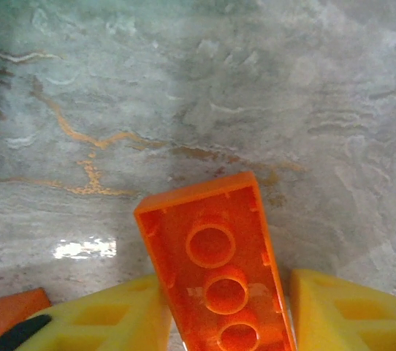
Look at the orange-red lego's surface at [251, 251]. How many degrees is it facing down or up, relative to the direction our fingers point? up by 7 degrees
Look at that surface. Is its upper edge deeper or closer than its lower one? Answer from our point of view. closer
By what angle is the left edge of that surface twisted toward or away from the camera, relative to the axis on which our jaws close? 0 degrees
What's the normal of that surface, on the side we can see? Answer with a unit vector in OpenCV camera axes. [-0.10, 0.31, -0.95]
